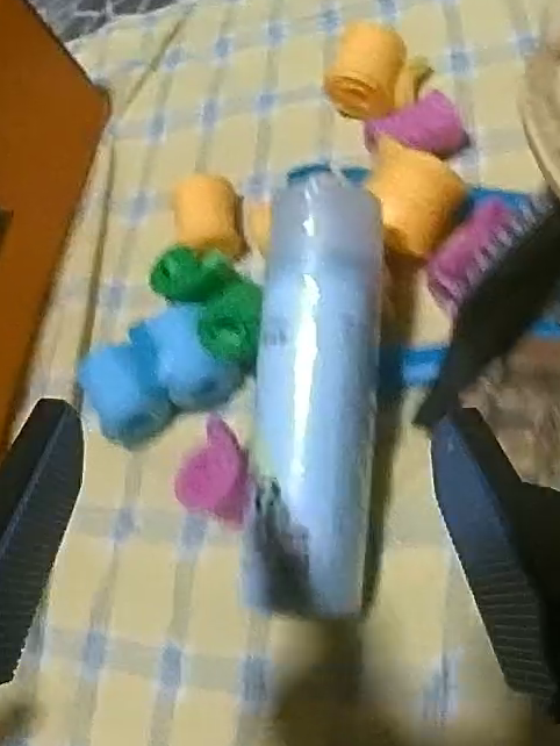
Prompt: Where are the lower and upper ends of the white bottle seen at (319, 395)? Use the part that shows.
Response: (310, 616) and (323, 173)

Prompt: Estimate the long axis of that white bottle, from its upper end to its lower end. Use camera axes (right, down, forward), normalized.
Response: x=-0.04, y=0.99, z=-0.16

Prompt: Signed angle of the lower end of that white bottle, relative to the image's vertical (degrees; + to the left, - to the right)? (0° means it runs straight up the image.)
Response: 2

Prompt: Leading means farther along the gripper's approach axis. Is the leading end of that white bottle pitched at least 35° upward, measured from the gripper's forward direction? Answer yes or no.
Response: Yes

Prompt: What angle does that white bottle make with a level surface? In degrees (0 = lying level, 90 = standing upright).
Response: 13°

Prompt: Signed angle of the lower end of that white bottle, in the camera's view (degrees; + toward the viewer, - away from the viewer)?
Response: 8

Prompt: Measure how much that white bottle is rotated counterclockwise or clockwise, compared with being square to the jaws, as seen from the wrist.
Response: Clockwise by 3°

